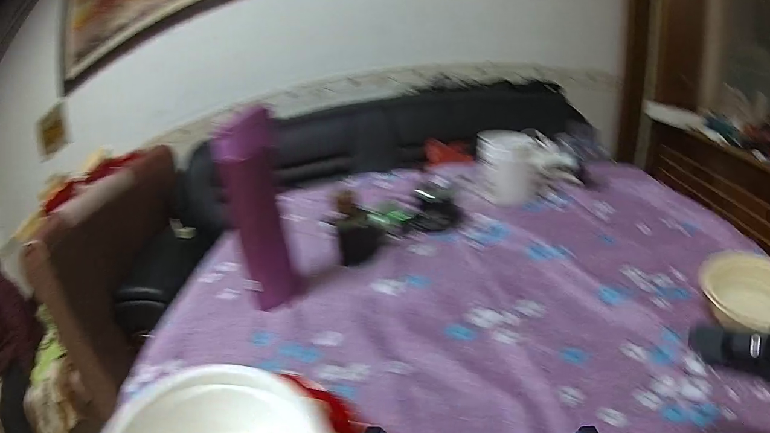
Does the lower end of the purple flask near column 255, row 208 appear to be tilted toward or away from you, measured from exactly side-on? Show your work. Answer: Ends: lower column 281, row 305; upper column 239, row 110
Axis, upper to lower (right, down, forward): x=0.12, y=0.95, z=0.29
Result: away
